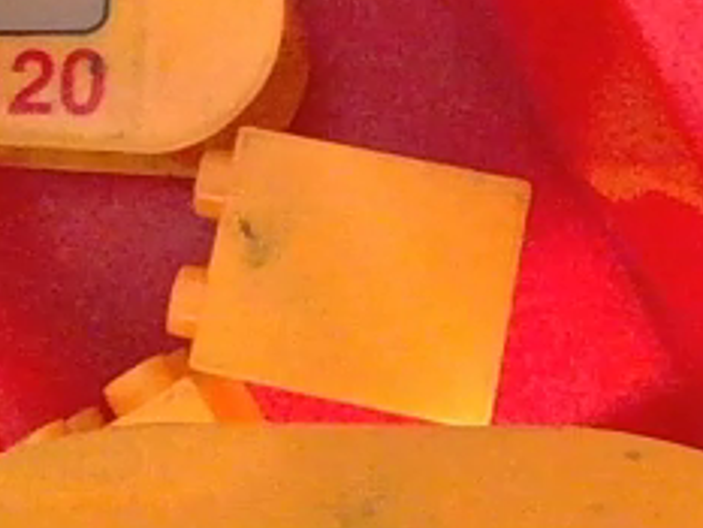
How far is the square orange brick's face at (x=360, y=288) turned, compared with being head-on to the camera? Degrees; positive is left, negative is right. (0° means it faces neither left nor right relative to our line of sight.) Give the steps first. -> Normal (right, down, forward): [-0.07, 0.00, -1.00]
Result: 3
